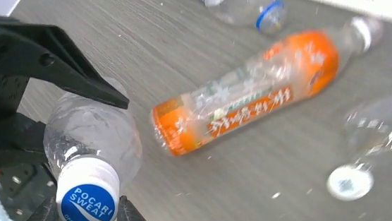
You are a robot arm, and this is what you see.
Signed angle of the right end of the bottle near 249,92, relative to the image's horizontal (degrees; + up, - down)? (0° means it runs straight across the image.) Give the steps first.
Ends: right 383,25; left 156,139
Result: 27

